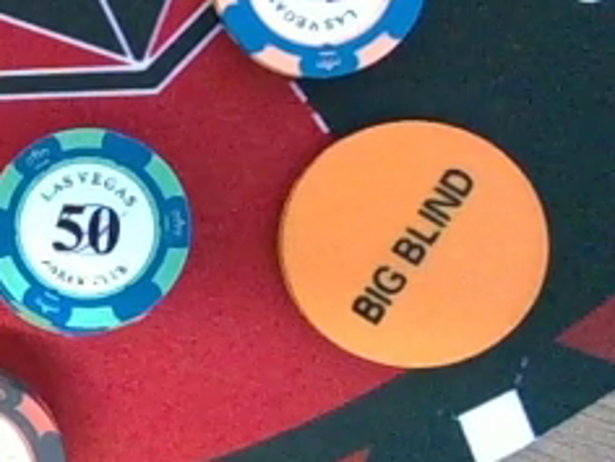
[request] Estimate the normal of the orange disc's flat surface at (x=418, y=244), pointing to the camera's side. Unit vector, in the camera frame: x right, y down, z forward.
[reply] (0.32, -0.05, -0.95)
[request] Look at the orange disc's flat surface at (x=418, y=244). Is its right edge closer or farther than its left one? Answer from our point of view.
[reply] farther
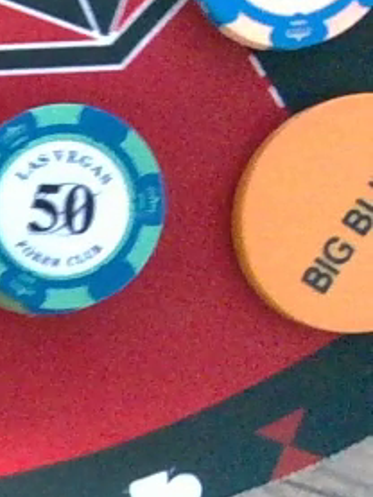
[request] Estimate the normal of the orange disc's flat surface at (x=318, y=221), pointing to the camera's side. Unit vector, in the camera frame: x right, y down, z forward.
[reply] (0.48, 0.01, -0.88)
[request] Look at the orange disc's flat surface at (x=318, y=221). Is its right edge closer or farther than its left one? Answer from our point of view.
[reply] farther
